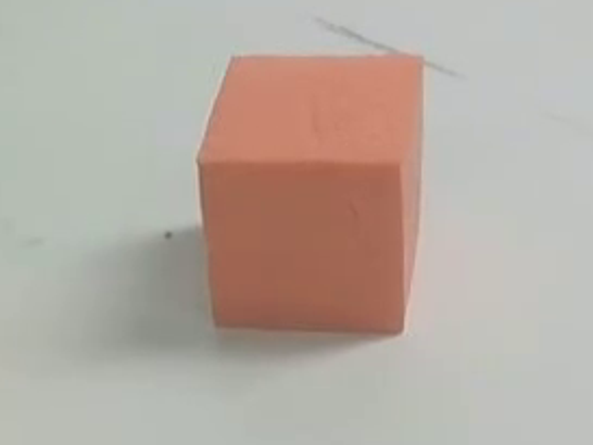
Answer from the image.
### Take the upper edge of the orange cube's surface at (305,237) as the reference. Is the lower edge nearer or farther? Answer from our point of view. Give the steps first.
Normal (right, down, forward): x=-0.14, y=0.61, z=-0.78
Result: Farther

